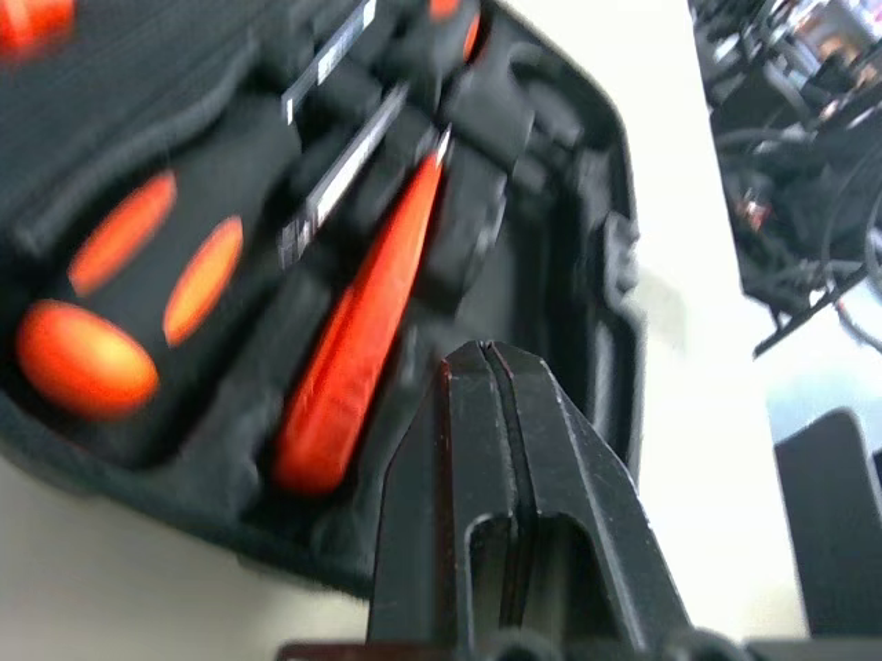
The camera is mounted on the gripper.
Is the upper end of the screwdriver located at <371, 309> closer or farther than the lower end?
Farther.
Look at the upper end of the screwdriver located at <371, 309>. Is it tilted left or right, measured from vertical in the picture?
Right.
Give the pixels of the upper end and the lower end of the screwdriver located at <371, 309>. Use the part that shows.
<449, 129> and <294, 491>
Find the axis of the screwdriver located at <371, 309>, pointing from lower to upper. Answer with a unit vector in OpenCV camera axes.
(0.23, -0.74, 0.63)
